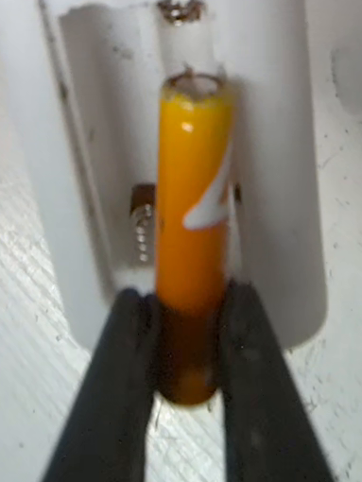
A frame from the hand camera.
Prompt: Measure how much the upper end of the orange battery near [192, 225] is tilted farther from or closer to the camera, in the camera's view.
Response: closer by 31°

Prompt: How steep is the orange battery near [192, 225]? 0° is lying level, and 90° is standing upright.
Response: 23°

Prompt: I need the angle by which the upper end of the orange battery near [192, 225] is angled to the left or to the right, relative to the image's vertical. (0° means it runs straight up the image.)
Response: right by 1°

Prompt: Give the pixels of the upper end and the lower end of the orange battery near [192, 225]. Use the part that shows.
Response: [195, 72] and [188, 405]

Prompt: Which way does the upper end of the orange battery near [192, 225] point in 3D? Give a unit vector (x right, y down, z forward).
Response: (0.01, -0.86, -0.51)

